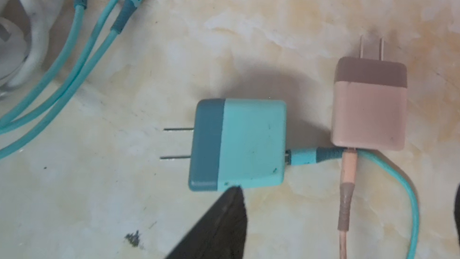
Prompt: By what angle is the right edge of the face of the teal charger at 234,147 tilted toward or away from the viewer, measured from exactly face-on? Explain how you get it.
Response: Normal (right, down, forward): [-0.11, 0.09, -0.99]
Result: 5° toward the viewer

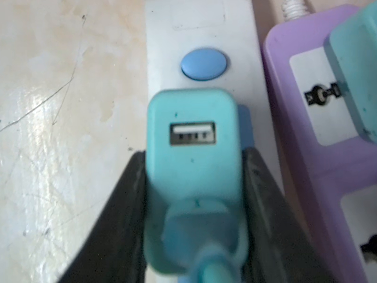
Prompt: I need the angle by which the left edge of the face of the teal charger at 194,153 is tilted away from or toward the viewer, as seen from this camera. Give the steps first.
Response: Normal (right, down, forward): [-0.04, 0.00, -1.00]
Result: 1° away from the viewer

